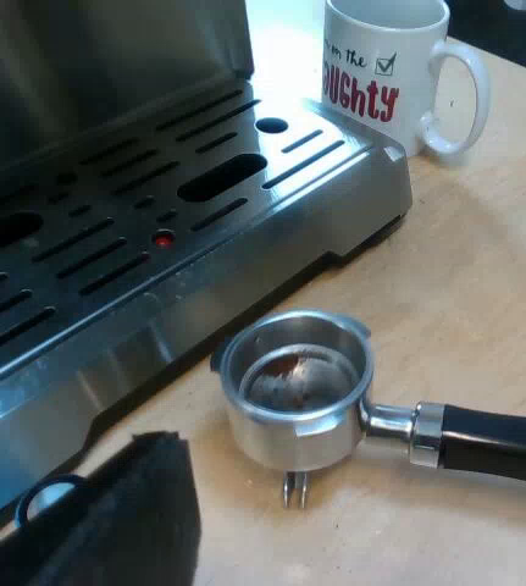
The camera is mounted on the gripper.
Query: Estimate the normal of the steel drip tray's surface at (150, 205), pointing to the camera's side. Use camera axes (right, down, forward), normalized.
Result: [0.00, -0.73, -0.68]
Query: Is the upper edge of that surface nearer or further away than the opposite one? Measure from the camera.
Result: Further away
